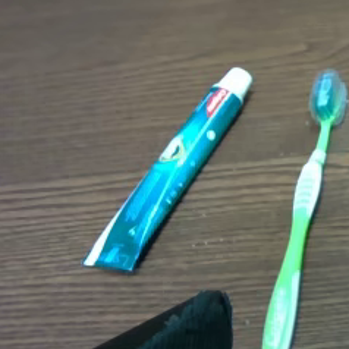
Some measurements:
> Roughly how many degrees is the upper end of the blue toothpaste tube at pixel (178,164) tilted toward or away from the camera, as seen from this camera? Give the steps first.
Ends: upper (245,71); lower (100,271)
Axis, lower to upper (right, down, forward): [0.48, -0.79, 0.38]
Result: Away by 24°.
